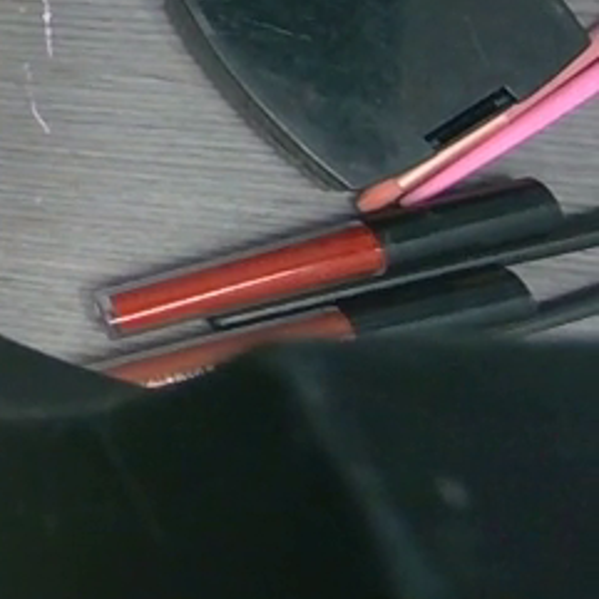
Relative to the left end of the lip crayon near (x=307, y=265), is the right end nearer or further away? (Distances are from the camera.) further away
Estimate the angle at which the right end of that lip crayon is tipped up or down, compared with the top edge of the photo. up by 13 degrees
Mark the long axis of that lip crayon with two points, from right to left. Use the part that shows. (x=559, y=206) and (x=100, y=315)
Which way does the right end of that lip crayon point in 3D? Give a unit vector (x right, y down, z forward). (0.92, -0.31, 0.24)
